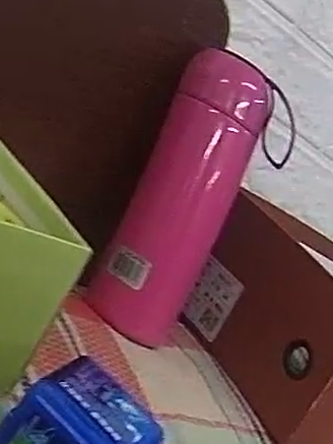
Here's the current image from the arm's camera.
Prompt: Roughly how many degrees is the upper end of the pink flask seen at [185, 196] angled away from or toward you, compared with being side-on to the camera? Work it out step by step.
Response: Ends: upper [240, 58]; lower [118, 332]
Axis, lower to upper (right, down, forward): (0.47, -0.88, 0.01)
Result: 3° away from me

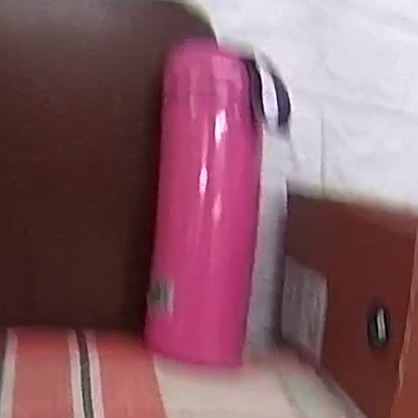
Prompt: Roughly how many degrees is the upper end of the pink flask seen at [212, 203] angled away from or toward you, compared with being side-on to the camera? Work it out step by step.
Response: Ends: upper [225, 43]; lower [186, 362]
Axis, lower to upper (right, down, forward): (0.18, -0.98, 0.08)
Result: 6° away from me

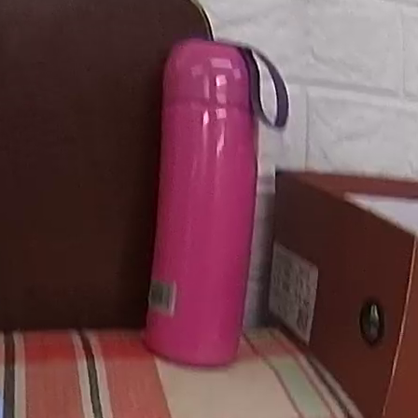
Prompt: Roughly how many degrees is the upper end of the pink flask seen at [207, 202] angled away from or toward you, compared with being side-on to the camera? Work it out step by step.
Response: Ends: upper [218, 41]; lower [181, 363]
Axis, lower to upper (right, down, forward): (0.16, -0.99, 0.01)
Result: 1° away from me

